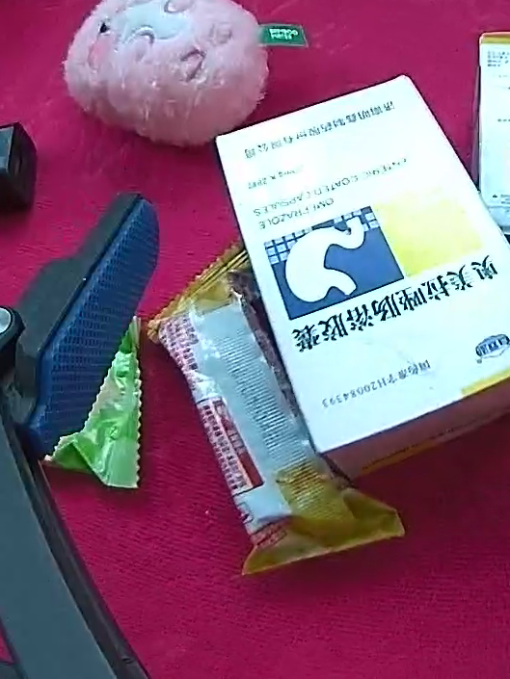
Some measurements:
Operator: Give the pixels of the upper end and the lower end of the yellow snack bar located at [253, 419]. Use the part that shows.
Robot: [183, 263] and [335, 565]
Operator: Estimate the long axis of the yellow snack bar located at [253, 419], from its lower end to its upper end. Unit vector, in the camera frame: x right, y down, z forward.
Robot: [-0.39, -0.84, 0.38]
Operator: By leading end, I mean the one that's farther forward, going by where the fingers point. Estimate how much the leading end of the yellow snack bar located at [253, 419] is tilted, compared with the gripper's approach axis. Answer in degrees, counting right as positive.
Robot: -31
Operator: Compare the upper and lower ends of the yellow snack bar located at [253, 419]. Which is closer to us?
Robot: Lower
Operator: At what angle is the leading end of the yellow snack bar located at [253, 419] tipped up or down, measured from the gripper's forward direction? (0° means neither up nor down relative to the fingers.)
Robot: 27 deg up
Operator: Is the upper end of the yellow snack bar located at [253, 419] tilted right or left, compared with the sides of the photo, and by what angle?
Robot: 27 deg left
